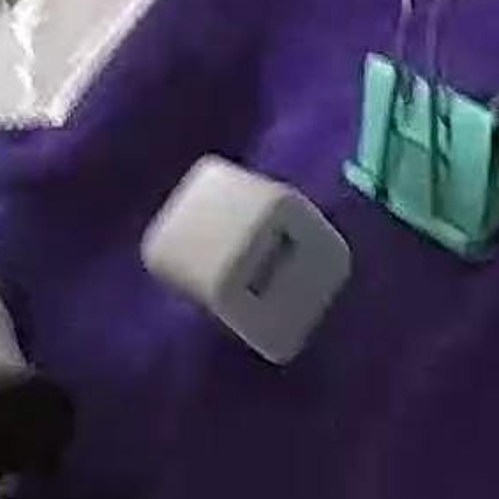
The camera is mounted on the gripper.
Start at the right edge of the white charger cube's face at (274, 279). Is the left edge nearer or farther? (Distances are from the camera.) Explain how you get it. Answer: Normal (right, down, forward): x=0.49, y=0.23, z=-0.84
Result: nearer
